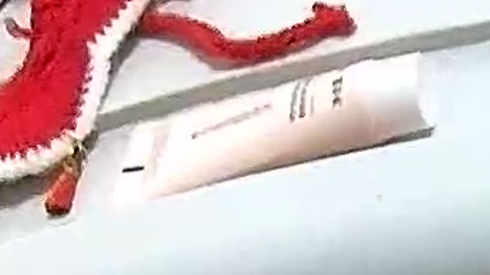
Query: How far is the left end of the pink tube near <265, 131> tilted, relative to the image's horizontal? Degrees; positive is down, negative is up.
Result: 16
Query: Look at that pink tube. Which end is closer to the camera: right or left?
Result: Right
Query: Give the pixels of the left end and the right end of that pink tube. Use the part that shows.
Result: <110, 179> and <423, 90>
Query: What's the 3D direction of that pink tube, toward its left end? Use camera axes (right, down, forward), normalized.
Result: x=-0.85, y=0.21, z=0.48
